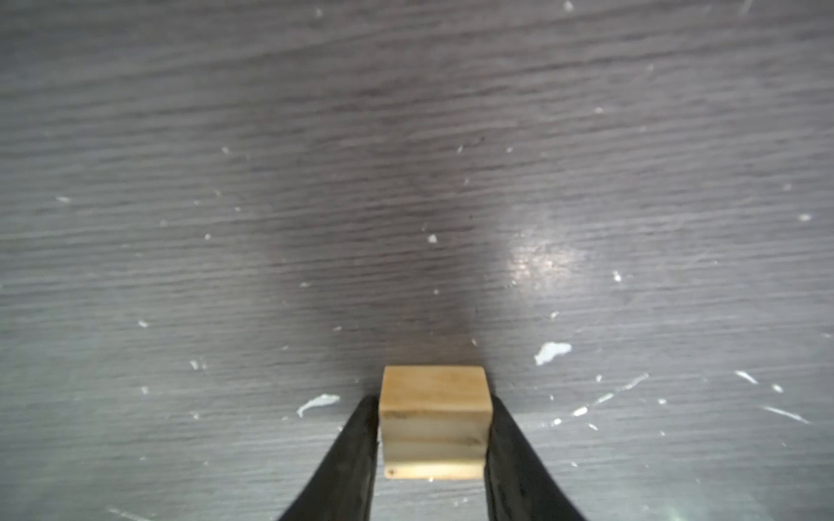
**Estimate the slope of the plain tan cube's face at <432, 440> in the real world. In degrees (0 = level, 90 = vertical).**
5 degrees

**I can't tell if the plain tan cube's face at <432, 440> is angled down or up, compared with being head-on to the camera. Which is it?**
down

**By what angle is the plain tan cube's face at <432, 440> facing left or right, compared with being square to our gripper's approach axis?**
left by 1 degree

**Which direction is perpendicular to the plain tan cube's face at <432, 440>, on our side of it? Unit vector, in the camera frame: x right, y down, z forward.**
x=-0.03, y=0.38, z=-0.93

